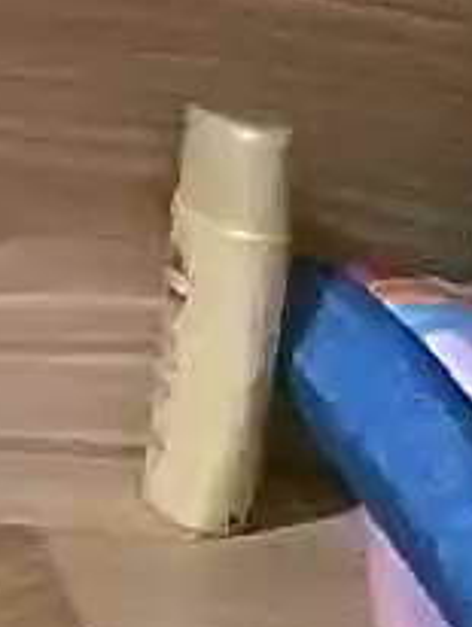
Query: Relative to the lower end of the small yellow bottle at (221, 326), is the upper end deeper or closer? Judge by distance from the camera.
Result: Closer.
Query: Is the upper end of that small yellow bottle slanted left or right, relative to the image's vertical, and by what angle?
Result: Right by 7 degrees.
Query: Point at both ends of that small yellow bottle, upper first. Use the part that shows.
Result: (243, 116) and (192, 536)
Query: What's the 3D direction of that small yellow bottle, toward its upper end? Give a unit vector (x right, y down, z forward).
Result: [0.15, -0.95, -0.29]
